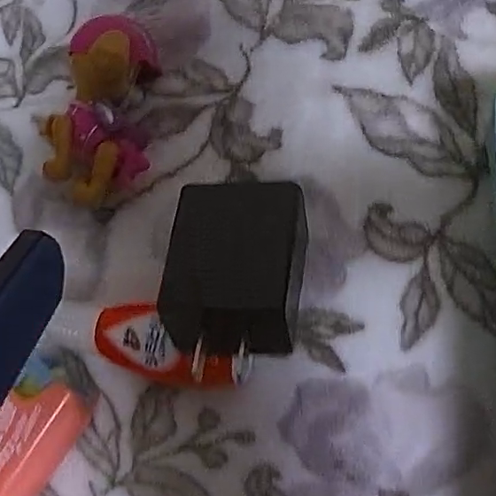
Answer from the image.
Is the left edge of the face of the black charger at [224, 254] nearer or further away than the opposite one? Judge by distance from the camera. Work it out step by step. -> Normal (right, down, forward): [-0.17, -0.62, -0.77]
Result: Further away
